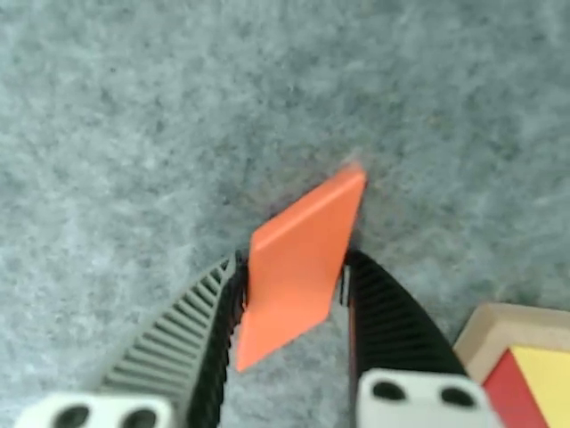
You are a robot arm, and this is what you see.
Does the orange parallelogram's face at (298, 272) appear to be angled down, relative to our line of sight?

Yes.

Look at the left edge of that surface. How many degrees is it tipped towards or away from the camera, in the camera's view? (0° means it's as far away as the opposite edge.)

Towards the camera by 8 degrees.

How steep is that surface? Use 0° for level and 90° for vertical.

8 degrees.

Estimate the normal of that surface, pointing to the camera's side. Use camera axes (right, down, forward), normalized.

(0.07, 0.54, -0.84)

